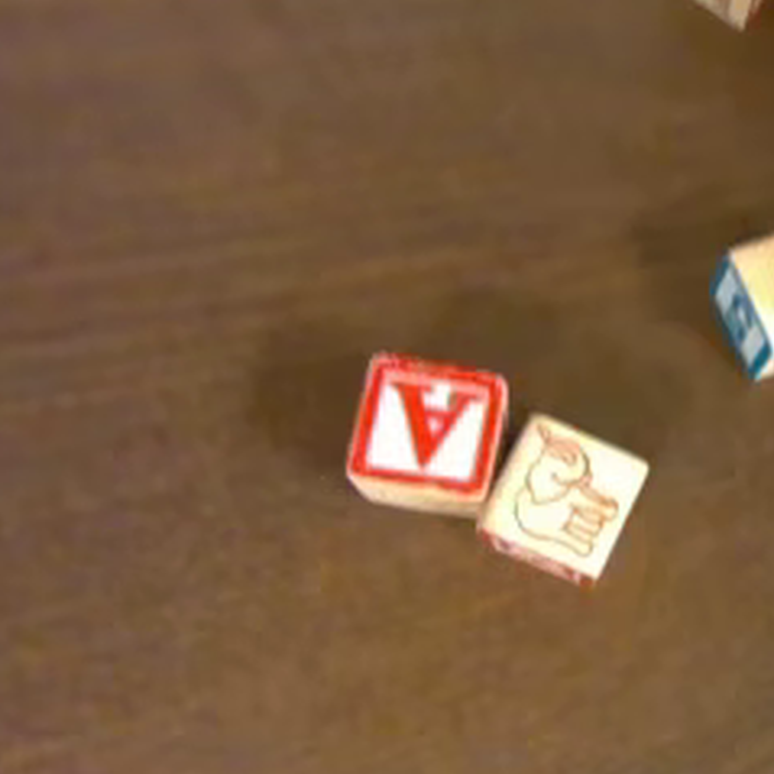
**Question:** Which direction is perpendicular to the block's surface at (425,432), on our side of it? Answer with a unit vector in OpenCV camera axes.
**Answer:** (-0.12, -0.26, -0.96)

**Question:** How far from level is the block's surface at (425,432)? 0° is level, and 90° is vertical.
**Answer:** 2°.

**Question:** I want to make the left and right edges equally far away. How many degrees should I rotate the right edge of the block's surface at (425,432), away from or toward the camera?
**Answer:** Turn it away from the camera by 6°.

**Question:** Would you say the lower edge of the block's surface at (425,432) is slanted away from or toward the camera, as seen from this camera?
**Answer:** Toward the camera.

